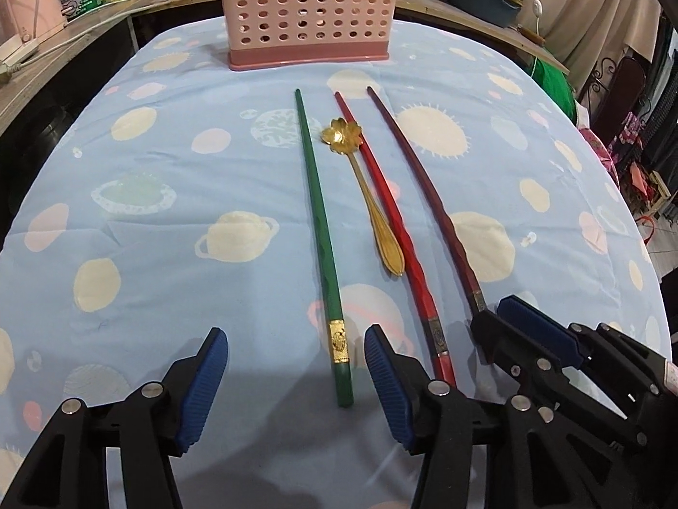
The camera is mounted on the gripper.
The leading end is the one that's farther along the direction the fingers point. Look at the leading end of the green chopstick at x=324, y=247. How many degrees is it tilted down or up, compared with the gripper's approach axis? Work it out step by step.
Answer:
Ends: upper x=297, y=89; lower x=345, y=407
Axis, lower to upper (right, down, forward): x=-0.15, y=-0.87, z=0.47
Fingers: x=-0.16, y=-0.27, z=0.95
Result: up by 45 degrees
